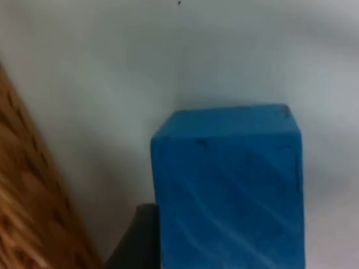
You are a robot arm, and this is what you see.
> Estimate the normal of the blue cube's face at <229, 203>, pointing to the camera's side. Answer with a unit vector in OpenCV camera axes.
(-0.16, 0.22, -0.96)
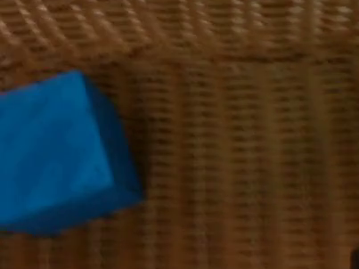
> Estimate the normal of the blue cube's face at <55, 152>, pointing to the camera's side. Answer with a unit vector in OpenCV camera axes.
(-0.15, -0.24, -0.96)
